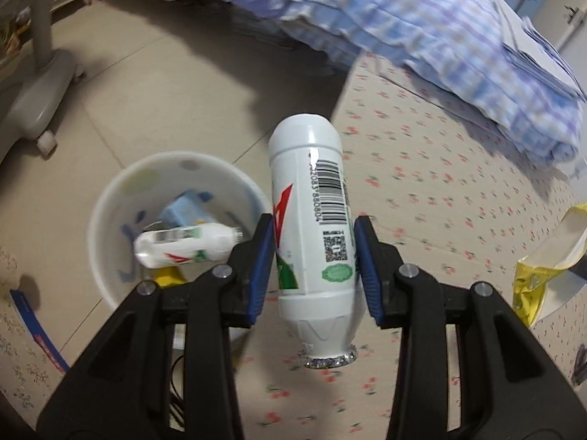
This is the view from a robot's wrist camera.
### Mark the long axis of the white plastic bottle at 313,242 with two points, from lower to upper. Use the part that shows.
325,368 and 303,114

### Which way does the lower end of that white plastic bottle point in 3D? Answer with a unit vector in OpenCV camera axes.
[0.06, 0.98, -0.18]

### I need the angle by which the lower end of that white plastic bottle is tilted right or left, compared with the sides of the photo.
5 deg right

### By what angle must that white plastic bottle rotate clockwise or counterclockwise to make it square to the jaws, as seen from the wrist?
turn it 6 deg clockwise

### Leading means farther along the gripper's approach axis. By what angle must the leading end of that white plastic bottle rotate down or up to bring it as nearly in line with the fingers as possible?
turn it 51 deg down

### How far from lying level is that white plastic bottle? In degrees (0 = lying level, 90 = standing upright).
8 deg

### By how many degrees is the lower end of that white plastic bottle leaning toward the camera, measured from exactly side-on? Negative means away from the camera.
7

